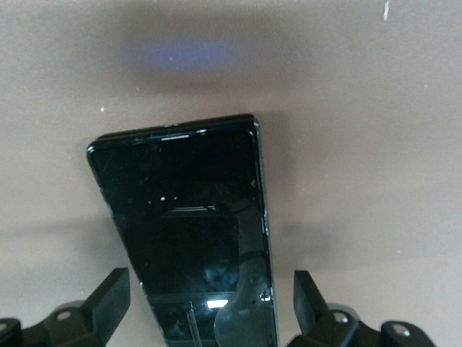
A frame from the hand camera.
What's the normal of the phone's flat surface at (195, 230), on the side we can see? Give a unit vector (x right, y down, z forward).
(0.01, 0.46, -0.89)

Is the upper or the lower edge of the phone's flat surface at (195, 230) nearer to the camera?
Upper

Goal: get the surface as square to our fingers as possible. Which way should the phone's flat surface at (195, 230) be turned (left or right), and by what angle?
0 degrees

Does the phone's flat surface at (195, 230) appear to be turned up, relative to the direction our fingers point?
Nope

